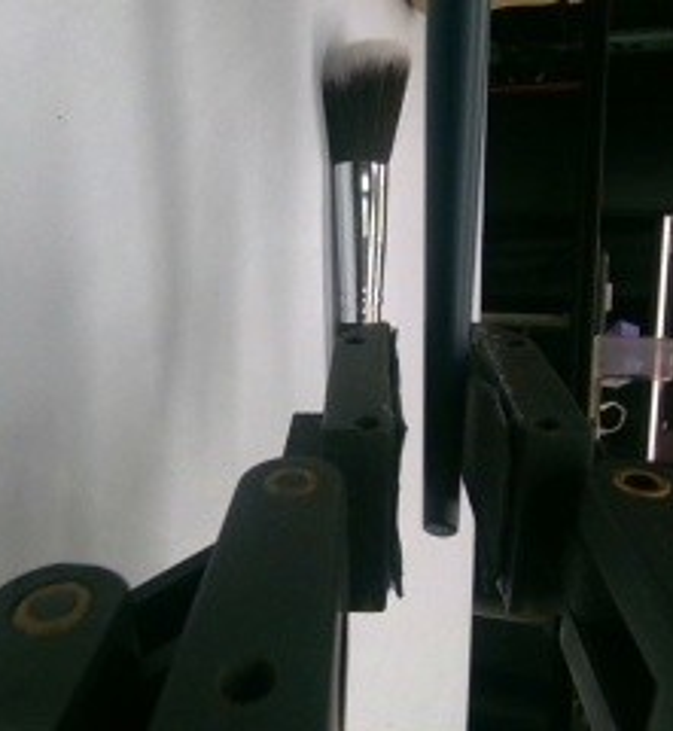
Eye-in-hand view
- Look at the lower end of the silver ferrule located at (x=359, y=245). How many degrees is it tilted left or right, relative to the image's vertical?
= Left by 2 degrees.
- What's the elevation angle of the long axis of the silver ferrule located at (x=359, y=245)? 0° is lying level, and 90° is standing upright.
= 1 degree.
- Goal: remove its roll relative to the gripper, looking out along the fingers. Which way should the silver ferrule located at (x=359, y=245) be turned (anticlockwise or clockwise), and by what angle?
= Turn it anticlockwise by 2 degrees.
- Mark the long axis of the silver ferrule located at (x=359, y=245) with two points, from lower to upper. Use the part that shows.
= (x=355, y=324) and (x=362, y=162)
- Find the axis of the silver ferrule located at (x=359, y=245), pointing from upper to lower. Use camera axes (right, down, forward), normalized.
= (-0.04, 1.00, 0.08)
